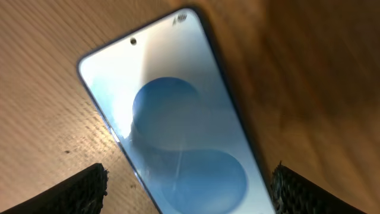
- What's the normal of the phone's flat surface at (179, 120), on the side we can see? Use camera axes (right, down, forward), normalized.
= (-0.04, 0.24, -0.97)
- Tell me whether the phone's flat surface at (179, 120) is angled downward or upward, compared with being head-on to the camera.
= Down.
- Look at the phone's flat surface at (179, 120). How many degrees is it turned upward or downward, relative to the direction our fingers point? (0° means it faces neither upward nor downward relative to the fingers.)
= 12 deg up.
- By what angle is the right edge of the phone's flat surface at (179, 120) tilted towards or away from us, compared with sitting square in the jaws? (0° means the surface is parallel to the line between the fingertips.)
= 2 deg towards.
